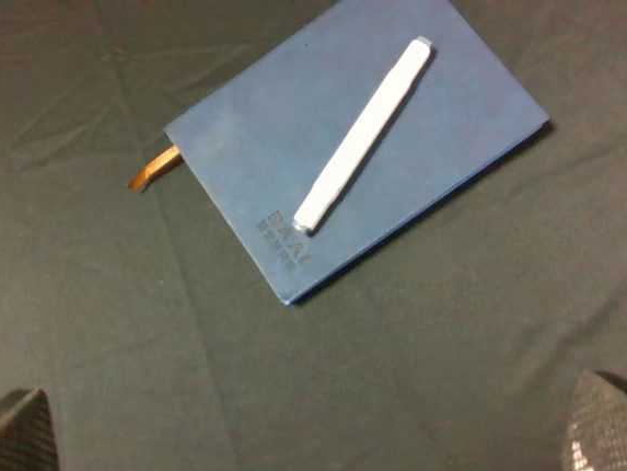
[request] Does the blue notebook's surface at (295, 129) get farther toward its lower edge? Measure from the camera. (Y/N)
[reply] N
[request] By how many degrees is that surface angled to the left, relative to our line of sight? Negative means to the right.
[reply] 8
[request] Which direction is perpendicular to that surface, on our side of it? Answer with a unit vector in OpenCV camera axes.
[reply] [-0.10, -0.23, -0.97]
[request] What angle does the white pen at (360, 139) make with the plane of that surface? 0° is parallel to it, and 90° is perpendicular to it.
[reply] 0°
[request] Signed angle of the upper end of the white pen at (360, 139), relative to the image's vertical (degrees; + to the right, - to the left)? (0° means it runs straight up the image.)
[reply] 34
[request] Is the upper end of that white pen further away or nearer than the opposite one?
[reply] Further away
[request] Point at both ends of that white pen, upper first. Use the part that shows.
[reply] (427, 39) and (299, 230)
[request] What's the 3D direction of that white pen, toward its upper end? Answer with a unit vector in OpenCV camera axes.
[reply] [0.55, -0.82, 0.15]
